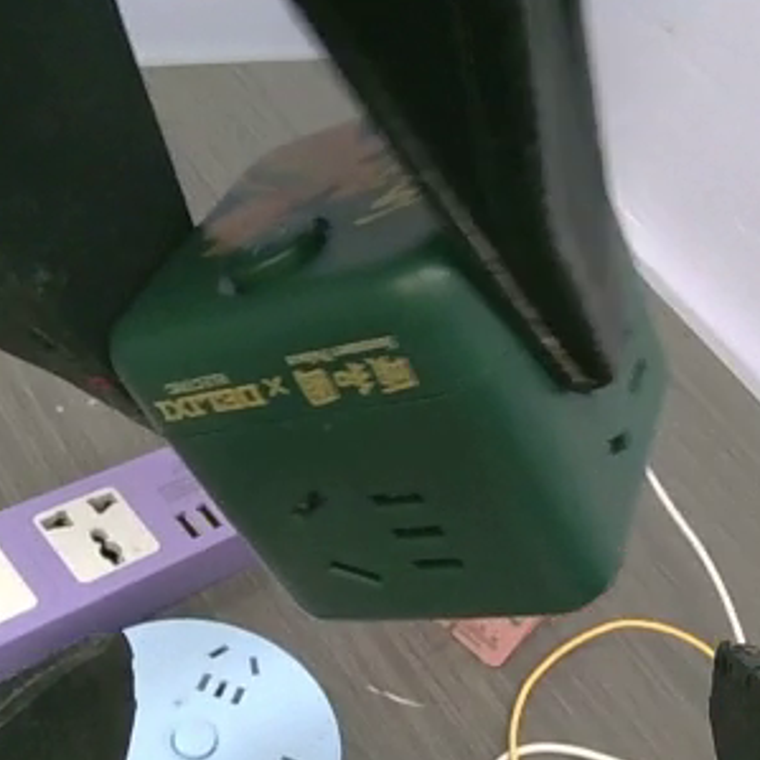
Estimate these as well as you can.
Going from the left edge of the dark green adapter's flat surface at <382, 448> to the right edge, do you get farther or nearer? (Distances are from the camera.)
nearer
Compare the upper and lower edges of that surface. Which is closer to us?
the upper edge
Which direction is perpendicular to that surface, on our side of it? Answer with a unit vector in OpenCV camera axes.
x=-0.30, y=0.62, z=-0.72
